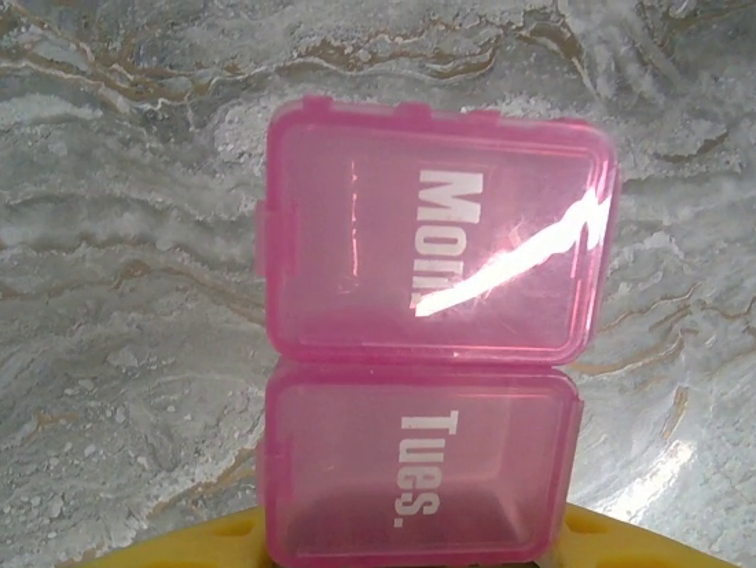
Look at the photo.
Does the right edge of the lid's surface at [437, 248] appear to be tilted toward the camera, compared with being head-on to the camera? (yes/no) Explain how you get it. Normal (right, down, forward): (0.09, 0.20, -0.98)
Result: No.
